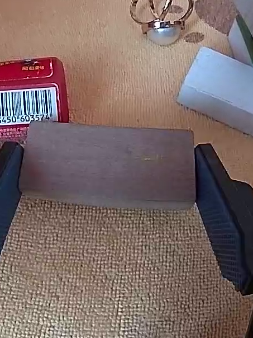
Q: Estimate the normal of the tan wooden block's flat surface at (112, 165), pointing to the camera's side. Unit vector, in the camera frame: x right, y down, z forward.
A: [0.02, -0.25, -0.97]
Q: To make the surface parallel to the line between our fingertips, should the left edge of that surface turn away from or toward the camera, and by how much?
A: turn it 3 deg toward the camera
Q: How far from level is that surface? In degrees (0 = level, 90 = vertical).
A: 13 deg
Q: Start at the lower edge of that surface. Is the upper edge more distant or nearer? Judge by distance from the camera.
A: more distant
